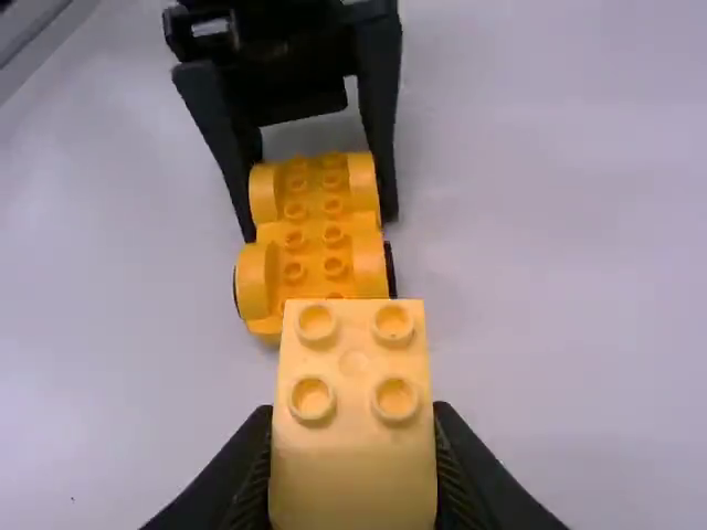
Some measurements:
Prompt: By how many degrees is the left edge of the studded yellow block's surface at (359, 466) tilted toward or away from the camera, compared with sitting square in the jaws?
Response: 1 degree away from the camera

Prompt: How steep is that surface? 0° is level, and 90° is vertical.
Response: 15 degrees

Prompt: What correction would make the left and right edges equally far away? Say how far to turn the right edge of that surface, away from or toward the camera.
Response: Turn it 1 degree away from the camera

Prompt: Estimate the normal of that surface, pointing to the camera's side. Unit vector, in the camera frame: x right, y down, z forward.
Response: (-0.03, -0.38, -0.92)

